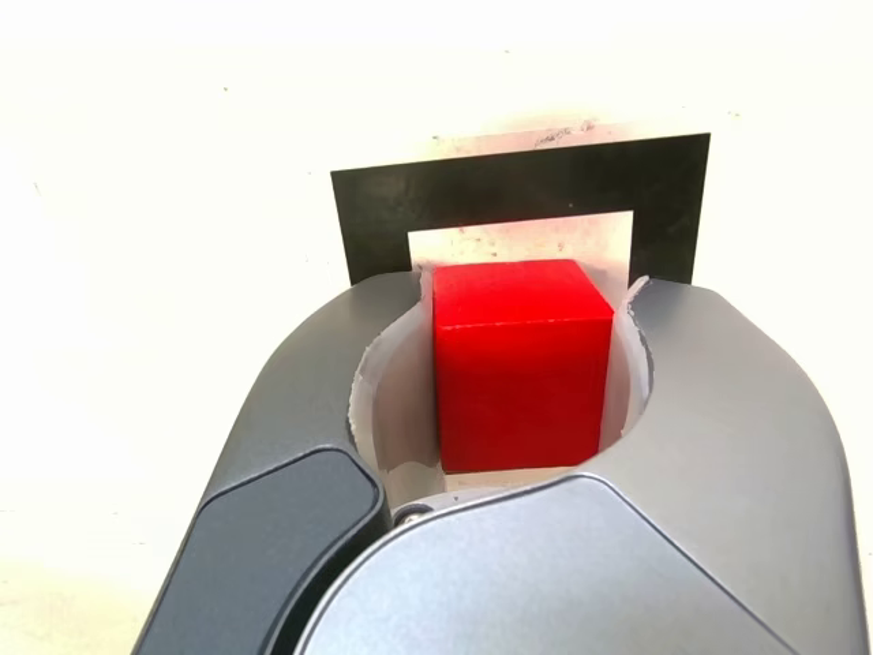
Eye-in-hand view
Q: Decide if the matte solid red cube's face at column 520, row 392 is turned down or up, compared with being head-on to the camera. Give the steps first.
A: Normal (right, down, forward): x=0.00, y=0.39, z=-0.92
Result: Down.
